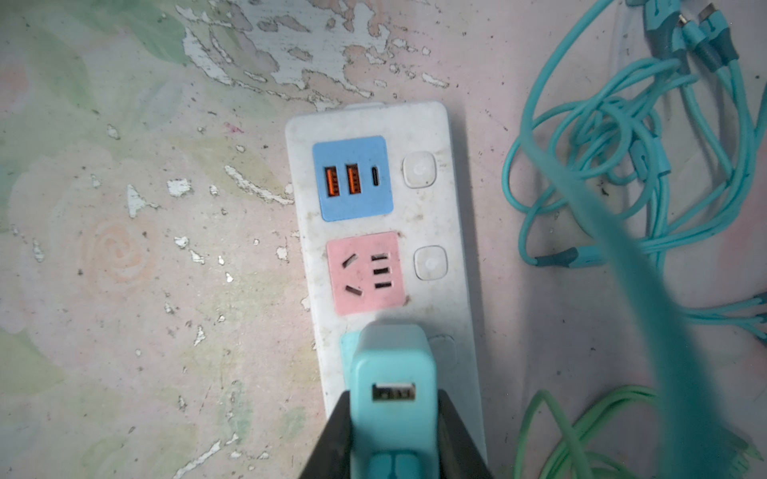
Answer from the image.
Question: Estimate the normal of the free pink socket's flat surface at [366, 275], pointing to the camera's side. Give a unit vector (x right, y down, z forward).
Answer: x=0.06, y=-0.02, z=-1.00

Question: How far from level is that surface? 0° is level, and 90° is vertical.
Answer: 2°

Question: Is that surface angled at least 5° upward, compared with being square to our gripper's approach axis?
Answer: yep

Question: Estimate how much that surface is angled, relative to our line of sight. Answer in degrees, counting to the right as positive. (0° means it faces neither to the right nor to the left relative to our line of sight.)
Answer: 0

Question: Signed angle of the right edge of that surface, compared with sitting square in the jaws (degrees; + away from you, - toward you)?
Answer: 4

